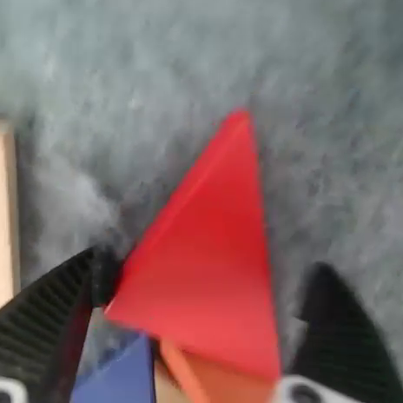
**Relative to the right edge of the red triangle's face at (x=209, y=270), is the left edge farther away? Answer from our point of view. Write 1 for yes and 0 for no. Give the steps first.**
Normal (right, down, forward): [0.18, 0.46, -0.87]
Result: 0

